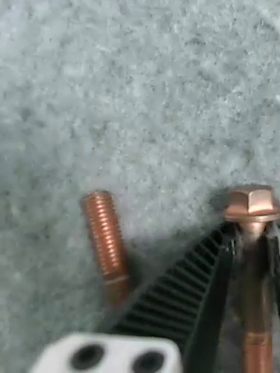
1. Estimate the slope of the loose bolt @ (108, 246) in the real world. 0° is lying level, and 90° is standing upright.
0 deg
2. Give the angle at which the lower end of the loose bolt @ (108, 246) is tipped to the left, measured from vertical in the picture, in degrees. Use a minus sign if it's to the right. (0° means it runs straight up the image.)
-14
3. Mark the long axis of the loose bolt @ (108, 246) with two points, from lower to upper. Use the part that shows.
(122, 302) and (94, 191)
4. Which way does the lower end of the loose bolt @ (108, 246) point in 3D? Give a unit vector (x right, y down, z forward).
(0.24, 0.97, -0.02)
